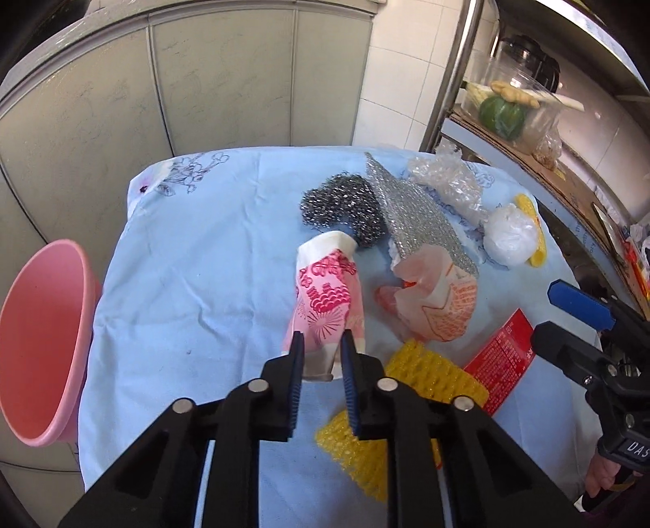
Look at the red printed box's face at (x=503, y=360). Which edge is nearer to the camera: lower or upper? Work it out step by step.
Normal (right, down, forward): x=0.12, y=-0.58, z=-0.81
Result: the lower edge

